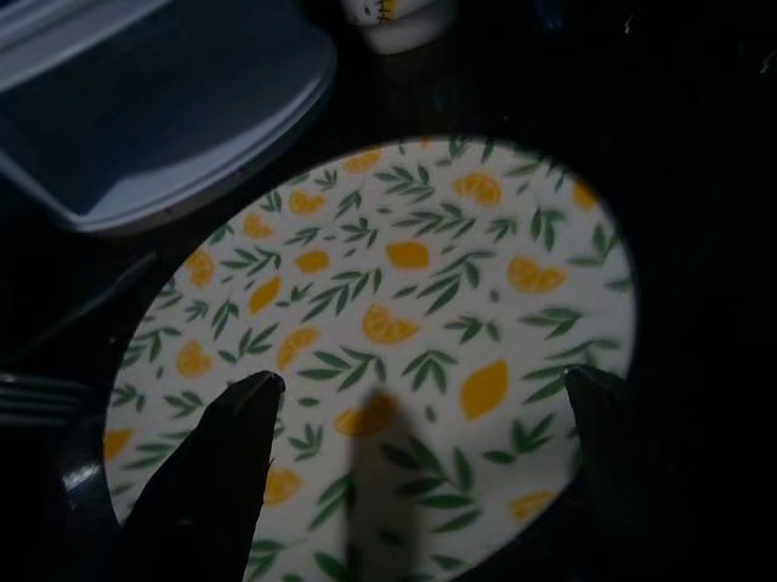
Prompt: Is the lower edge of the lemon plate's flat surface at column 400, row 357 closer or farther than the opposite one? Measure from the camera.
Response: closer

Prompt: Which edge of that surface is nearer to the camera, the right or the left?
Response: right

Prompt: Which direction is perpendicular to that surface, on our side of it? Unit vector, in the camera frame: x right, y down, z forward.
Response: (-0.36, -0.62, -0.70)

